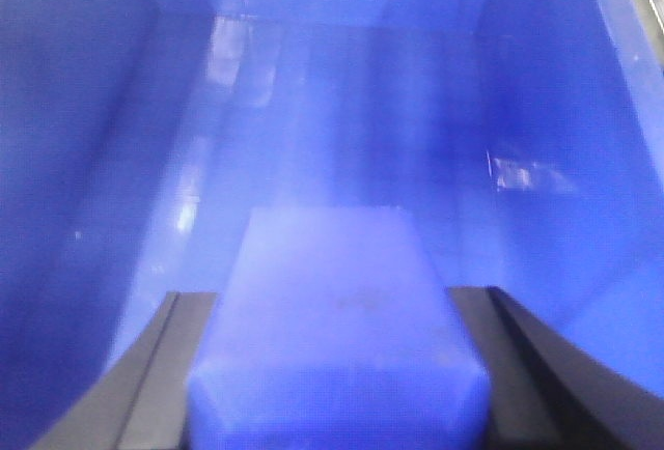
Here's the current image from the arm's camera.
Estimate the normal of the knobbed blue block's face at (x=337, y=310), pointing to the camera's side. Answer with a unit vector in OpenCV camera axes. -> (0.00, -0.88, -0.48)
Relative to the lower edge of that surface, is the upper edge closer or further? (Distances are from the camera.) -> Further
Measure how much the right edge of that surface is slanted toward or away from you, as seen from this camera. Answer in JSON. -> {"direction": "none", "degrees": 0}
